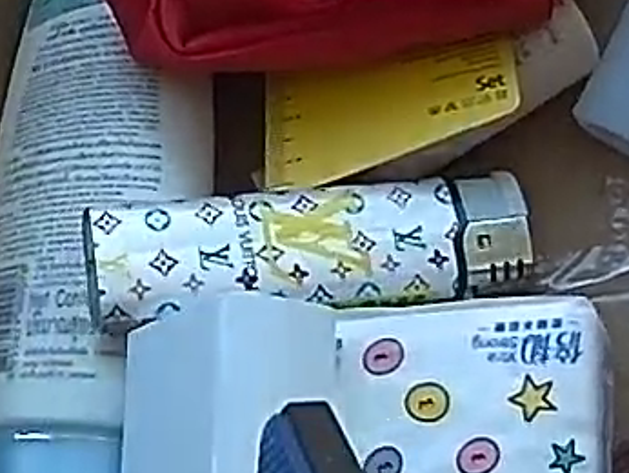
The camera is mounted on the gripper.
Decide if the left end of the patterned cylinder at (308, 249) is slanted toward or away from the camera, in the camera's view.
toward the camera
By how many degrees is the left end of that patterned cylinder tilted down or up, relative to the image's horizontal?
down by 2 deg
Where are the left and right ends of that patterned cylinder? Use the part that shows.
(85, 256) and (530, 239)
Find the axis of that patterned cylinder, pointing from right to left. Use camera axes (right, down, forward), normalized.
[-0.97, 0.03, -0.24]
